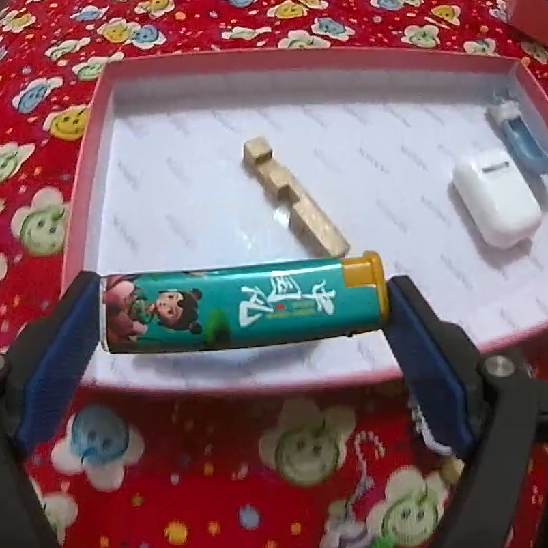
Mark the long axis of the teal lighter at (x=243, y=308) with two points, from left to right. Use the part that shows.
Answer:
(x=97, y=317) and (x=388, y=288)
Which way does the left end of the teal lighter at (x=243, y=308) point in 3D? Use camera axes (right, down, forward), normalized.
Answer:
[-0.99, 0.10, -0.12]
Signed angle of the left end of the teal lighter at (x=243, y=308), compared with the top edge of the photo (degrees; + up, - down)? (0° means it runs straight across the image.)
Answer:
-6
